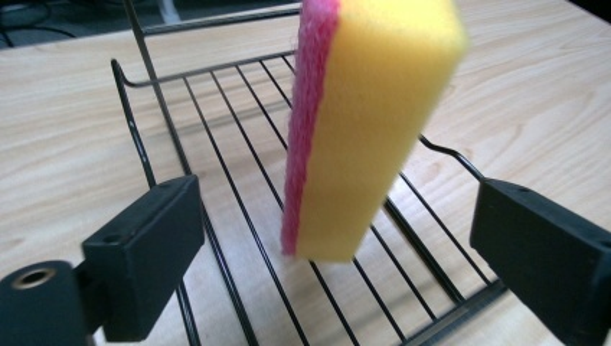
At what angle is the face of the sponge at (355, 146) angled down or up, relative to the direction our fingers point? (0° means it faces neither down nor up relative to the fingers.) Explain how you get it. Normal (right, down, forward): (-0.12, 0.79, -0.60)
Fingers: (0.00, -0.30, 0.95)
Result: 35° down
